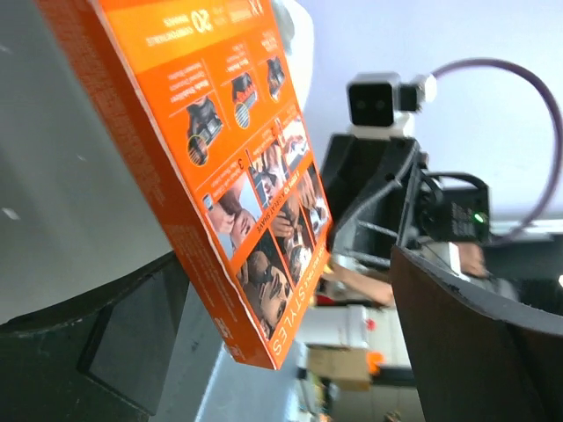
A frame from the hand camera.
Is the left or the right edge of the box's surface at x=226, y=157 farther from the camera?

The right edge

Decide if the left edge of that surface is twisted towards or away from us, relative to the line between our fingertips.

Towards us

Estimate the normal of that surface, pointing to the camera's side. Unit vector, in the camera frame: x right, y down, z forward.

x=0.88, y=-0.04, z=-0.46

